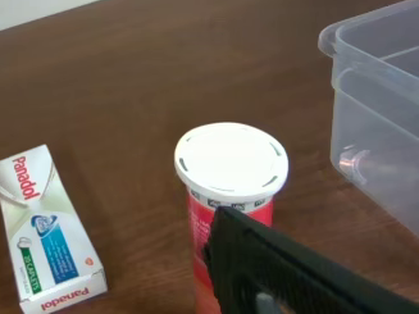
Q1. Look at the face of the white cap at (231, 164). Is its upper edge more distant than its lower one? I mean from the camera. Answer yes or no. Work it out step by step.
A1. Normal (right, down, forward): (-0.02, -0.62, -0.78)
Result: Yes

